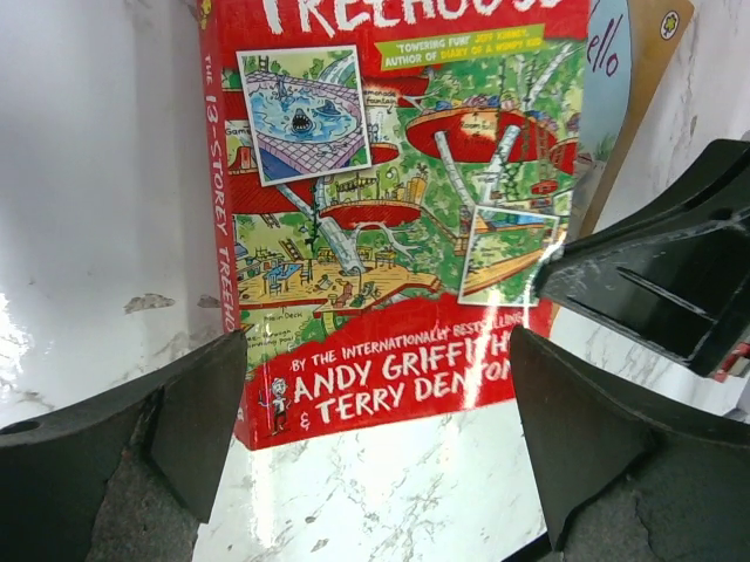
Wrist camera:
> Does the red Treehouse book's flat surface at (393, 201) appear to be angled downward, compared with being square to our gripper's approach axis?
no
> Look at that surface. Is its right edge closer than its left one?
no
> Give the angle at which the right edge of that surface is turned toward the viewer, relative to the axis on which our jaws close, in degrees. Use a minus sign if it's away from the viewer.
-21
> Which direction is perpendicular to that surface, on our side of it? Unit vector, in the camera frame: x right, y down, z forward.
(0.34, 0.28, -0.90)
